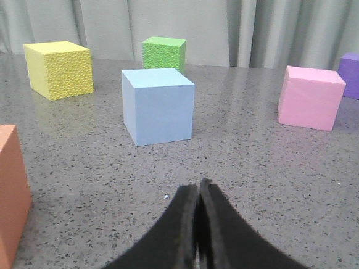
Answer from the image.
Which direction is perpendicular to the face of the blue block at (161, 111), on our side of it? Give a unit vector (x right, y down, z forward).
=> x=0.35, y=0.43, z=-0.84
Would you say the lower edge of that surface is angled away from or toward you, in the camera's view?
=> Away from me
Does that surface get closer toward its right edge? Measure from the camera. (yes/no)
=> No
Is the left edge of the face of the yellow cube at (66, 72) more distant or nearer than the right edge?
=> Nearer
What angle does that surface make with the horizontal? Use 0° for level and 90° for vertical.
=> 90°
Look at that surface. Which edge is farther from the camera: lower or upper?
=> The lower edge
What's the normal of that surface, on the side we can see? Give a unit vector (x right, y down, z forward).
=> x=0.69, y=0.36, z=-0.63
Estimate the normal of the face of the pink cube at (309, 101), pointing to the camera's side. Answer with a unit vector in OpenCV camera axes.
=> x=-0.29, y=0.42, z=-0.86
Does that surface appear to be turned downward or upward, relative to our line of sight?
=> Downward
